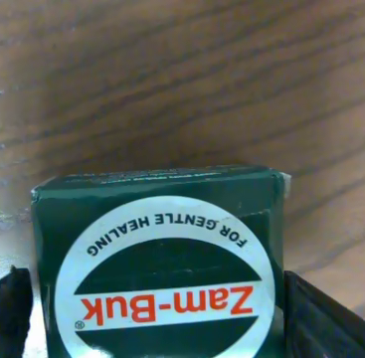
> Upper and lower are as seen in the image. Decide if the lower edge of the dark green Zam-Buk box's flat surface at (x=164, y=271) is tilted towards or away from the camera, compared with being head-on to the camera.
away
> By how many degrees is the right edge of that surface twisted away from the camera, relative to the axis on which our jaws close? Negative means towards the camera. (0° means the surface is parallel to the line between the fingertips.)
3
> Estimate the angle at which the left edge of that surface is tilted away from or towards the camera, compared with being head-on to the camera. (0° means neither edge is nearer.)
5° towards
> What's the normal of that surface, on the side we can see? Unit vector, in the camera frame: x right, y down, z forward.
x=0.14, y=0.11, z=-0.98
